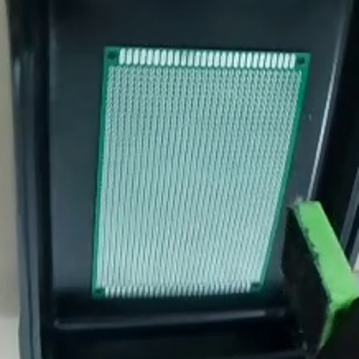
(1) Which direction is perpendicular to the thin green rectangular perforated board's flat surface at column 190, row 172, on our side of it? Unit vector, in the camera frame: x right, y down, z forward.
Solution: (0.16, 0.54, -0.83)
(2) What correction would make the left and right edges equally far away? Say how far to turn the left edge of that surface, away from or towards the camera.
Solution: turn it 12 degrees away from the camera
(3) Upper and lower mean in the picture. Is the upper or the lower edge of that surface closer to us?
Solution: upper
